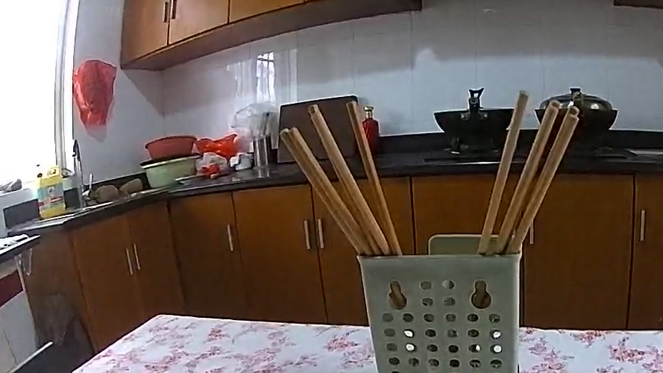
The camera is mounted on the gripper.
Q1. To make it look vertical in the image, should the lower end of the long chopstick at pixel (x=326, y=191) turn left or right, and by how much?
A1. turn it 32 deg left

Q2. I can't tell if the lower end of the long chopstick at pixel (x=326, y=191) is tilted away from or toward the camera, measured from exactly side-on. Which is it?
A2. away from the camera

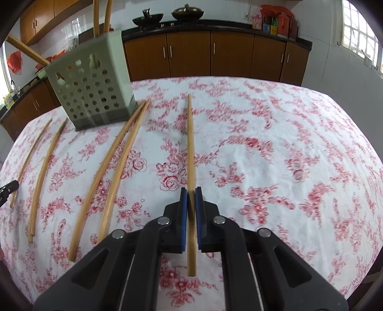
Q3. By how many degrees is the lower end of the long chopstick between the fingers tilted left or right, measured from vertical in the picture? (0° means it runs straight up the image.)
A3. 1 deg right

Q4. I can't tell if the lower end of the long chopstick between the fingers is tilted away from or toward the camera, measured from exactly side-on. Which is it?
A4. toward the camera

